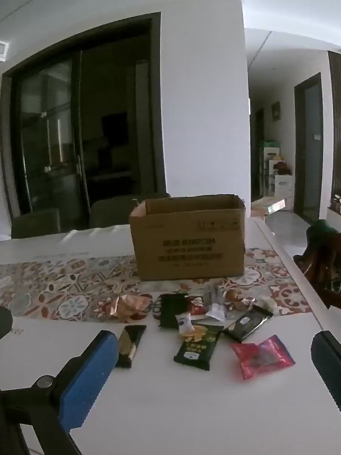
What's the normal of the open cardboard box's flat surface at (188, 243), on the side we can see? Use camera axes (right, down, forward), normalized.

[-0.14, 0.36, -0.92]

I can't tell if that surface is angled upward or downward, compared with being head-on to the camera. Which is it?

down

